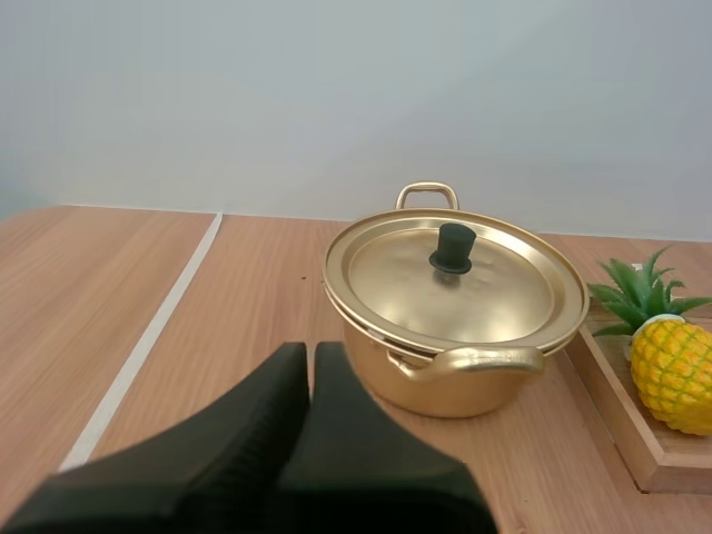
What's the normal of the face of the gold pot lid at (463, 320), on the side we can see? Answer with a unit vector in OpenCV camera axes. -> x=0.03, y=-0.84, z=-0.55
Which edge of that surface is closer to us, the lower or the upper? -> the lower edge
